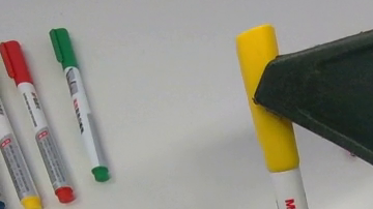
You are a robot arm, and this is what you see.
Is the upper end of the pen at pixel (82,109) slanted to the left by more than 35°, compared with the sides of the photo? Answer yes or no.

no

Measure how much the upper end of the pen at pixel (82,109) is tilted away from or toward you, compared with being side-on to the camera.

40° away

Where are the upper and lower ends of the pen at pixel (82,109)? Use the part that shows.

(58,28) and (103,181)

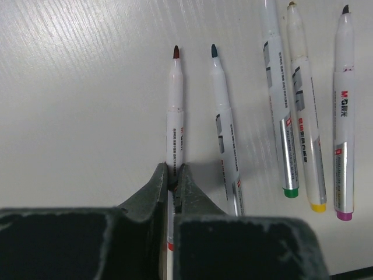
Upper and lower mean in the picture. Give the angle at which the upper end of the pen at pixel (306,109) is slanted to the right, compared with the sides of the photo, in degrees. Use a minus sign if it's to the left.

-7

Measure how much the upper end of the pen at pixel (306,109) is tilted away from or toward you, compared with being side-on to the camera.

17° toward

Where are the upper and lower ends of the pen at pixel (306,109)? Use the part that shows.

(292,1) and (318,212)

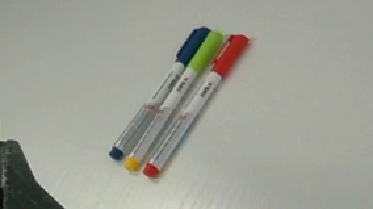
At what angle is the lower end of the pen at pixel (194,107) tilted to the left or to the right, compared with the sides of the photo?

34° left

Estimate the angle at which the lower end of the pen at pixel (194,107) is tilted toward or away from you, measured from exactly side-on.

23° toward

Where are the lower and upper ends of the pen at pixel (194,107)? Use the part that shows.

(148,176) and (242,35)

